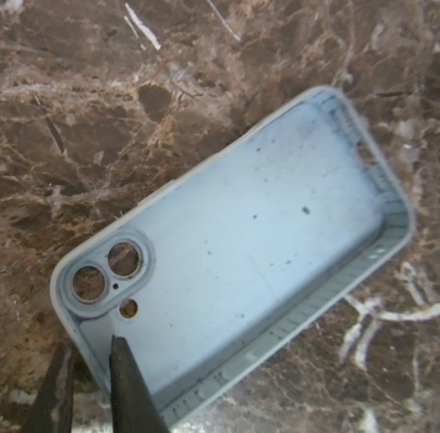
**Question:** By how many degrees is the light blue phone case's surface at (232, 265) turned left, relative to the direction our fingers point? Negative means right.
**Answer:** -4

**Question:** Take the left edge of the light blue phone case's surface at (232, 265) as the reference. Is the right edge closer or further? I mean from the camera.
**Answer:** Further.

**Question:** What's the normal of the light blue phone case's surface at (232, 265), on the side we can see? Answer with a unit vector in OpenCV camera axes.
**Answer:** (0.52, -0.10, -0.85)

